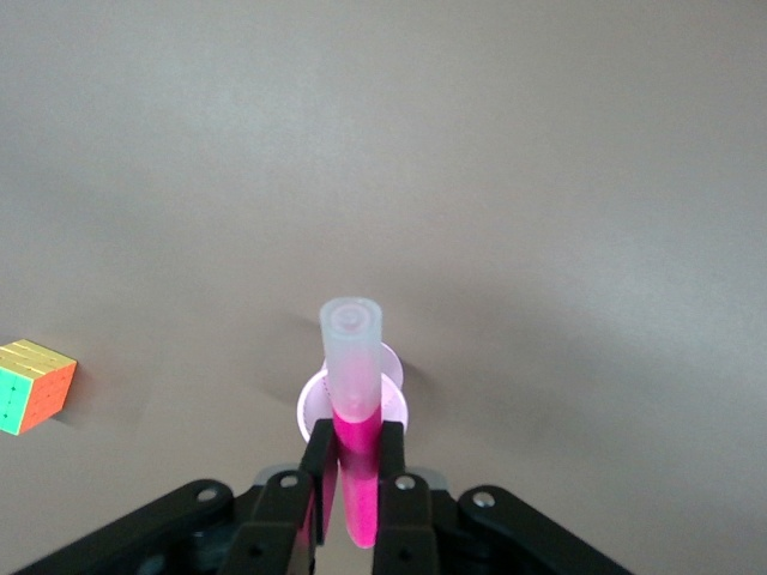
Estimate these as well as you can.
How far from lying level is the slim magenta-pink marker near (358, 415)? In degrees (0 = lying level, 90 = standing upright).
29 degrees
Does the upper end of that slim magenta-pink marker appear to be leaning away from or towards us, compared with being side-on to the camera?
towards us
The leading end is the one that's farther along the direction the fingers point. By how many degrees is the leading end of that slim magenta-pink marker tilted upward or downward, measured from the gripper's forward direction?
downward by 57 degrees
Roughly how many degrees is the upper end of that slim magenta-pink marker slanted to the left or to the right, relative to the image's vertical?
to the left by 3 degrees
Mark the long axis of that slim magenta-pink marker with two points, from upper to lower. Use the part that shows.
(352, 297) and (364, 548)
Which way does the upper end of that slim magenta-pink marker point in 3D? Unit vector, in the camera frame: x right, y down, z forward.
[0.01, -0.79, -0.61]
